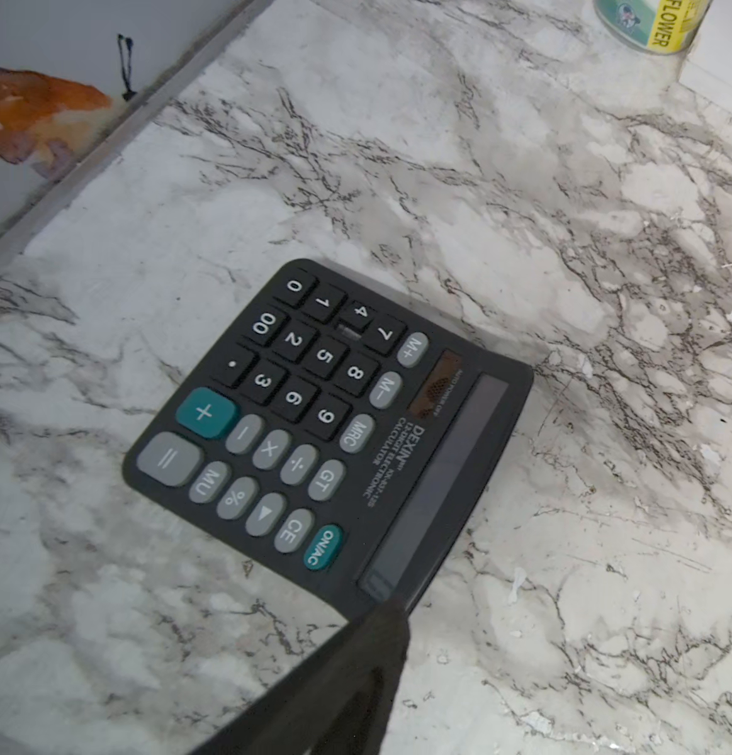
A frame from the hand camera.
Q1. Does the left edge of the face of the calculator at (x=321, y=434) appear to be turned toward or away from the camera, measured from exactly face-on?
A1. away

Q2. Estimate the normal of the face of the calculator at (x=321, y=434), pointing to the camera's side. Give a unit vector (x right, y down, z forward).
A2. (-0.39, -0.34, -0.86)

